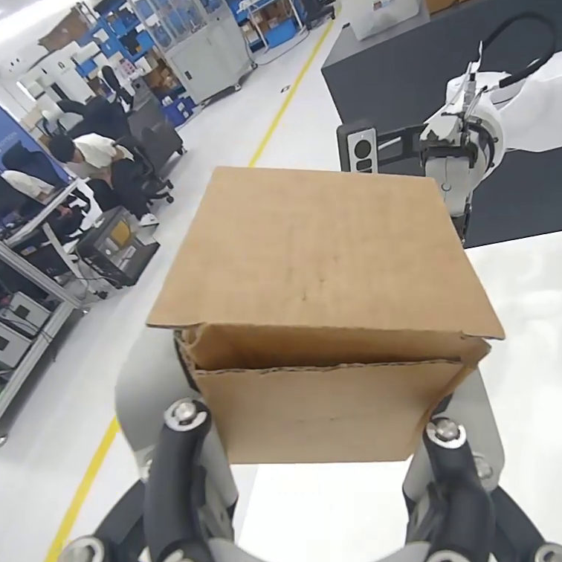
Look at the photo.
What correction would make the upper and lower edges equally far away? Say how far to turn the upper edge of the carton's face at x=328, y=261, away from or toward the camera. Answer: Turn it 50° toward the camera.
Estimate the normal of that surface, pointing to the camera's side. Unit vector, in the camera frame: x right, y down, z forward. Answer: x=-0.03, y=-0.73, z=-0.68
